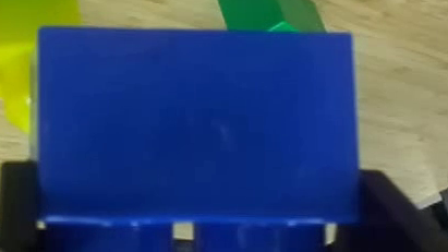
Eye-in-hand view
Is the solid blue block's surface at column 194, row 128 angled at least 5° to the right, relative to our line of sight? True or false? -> true
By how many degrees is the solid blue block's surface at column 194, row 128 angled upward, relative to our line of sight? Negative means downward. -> 13
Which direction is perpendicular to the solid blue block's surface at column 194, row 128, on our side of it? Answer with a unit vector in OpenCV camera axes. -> (0.27, -0.23, -0.94)
